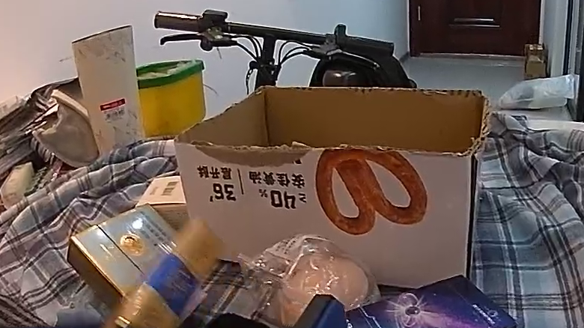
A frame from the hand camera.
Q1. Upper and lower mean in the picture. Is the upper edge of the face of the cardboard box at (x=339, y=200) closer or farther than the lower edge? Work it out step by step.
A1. Normal (right, down, forward): [-0.47, 0.37, -0.80]
Result: closer

